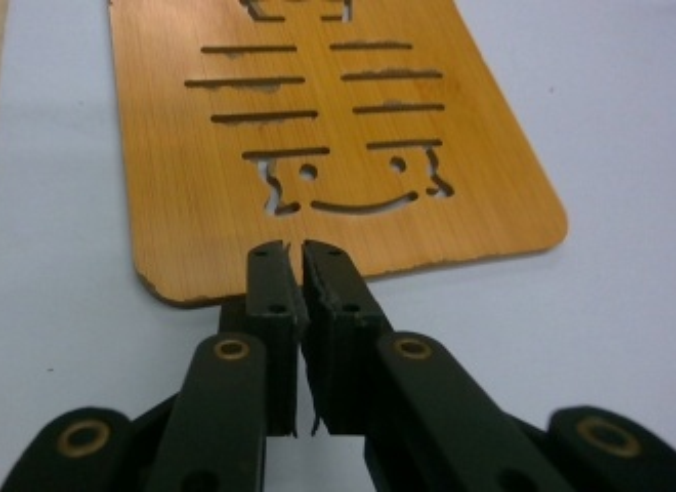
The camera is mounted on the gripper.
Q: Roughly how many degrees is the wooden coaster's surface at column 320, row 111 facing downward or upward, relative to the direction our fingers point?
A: Upward by 43°.
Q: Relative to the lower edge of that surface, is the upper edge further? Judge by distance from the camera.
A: Yes.
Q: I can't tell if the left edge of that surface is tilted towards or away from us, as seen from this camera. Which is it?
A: Towards us.
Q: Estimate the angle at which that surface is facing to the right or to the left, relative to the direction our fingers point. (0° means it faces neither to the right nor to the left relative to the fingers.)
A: To the right by 11°.
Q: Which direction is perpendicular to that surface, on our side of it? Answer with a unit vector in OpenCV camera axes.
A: x=0.30, y=-0.43, z=-0.85
